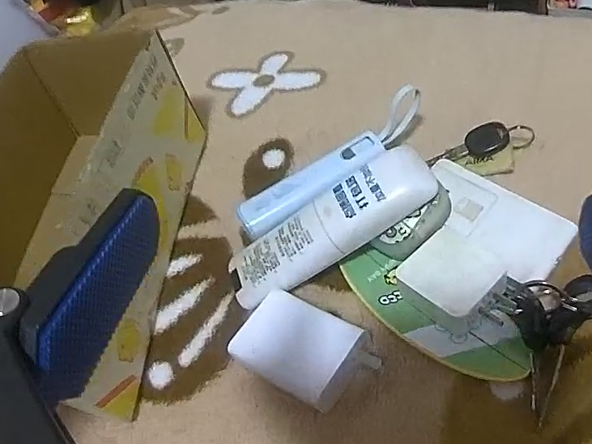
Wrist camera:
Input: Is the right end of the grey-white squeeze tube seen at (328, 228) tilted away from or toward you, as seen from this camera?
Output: toward
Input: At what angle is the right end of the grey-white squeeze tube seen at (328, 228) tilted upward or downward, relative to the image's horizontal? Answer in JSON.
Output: {"direction": "up", "degrees": 34}
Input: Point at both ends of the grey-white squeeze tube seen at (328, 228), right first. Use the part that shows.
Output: (423, 160) and (231, 290)
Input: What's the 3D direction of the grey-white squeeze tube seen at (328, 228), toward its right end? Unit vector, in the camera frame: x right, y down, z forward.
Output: [0.77, -0.54, -0.33]
